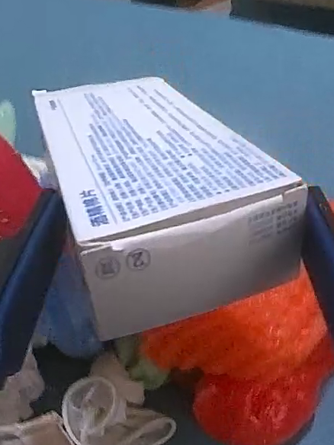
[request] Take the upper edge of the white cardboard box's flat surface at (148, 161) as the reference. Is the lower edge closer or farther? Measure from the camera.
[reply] closer
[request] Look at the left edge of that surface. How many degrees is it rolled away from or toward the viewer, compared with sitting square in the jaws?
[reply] 5° away from the viewer
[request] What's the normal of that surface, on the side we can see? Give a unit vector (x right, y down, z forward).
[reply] [-0.09, -0.80, -0.60]
